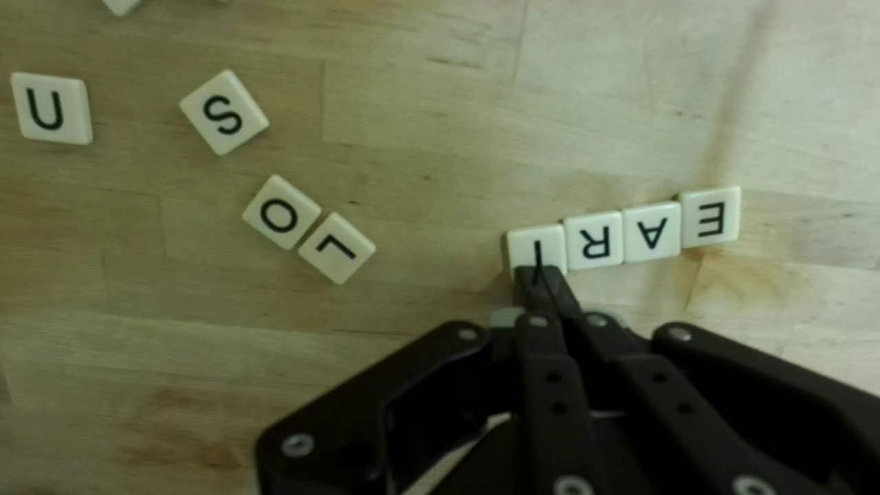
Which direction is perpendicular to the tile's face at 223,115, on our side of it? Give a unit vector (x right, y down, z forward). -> x=0.02, y=0.38, z=-0.93
